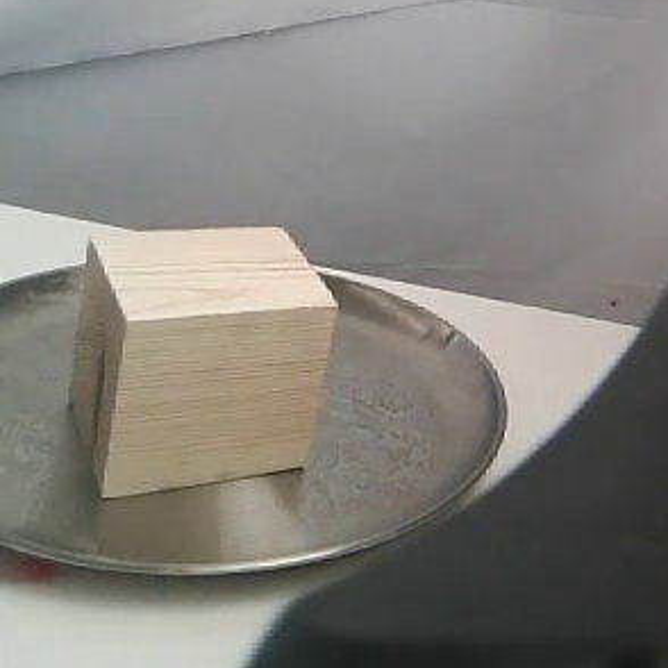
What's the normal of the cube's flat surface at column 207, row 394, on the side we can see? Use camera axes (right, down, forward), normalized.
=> (0.34, 0.49, -0.80)
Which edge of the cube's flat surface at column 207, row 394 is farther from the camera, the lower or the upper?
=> Lower.
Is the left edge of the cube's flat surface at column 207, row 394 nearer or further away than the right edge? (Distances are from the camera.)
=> Nearer.
